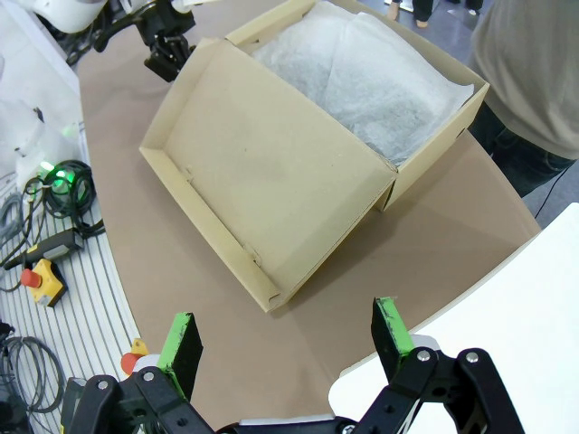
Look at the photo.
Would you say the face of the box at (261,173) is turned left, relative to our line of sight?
Yes
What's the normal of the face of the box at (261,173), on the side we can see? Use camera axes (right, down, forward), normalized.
(-0.52, 0.06, -0.85)
